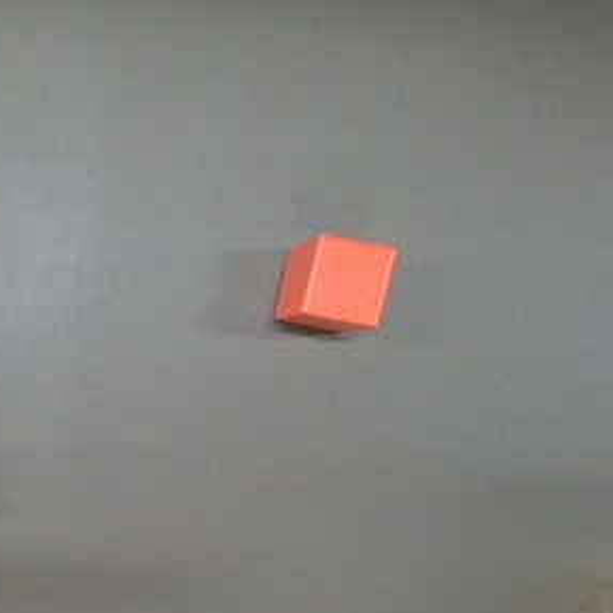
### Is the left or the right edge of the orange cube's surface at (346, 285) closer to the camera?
Left.

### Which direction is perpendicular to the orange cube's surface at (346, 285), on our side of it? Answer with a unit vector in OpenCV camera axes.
[0.37, -0.04, -0.93]

